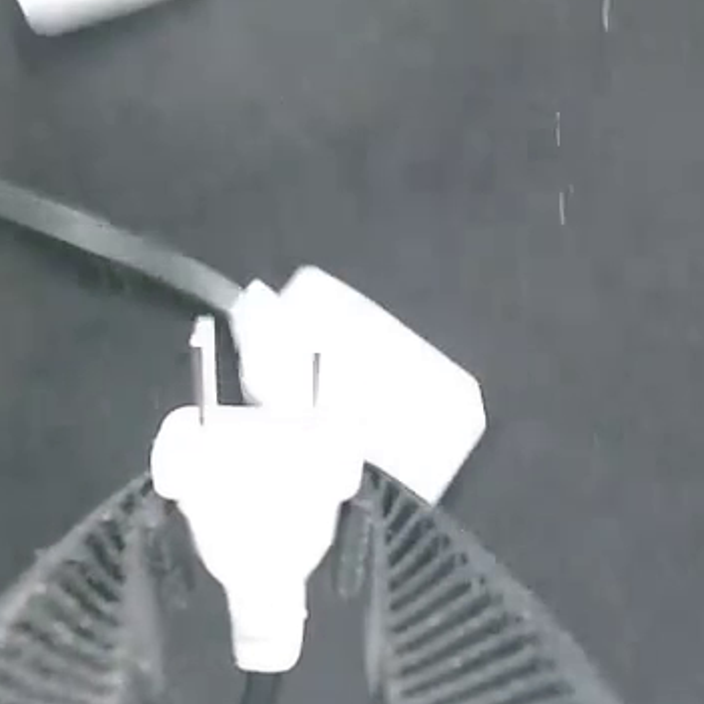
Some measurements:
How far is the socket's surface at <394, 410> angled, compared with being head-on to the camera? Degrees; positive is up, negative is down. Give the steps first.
Normal (right, down, forward): (0.21, -0.26, -0.94)
Result: 12

